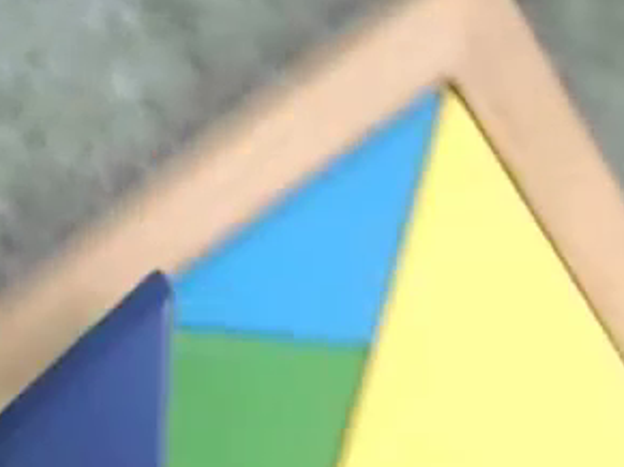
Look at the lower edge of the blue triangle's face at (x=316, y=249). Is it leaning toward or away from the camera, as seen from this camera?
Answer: away from the camera
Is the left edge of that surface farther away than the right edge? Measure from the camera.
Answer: no
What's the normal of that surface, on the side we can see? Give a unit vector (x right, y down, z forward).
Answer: x=0.25, y=0.37, z=-0.89
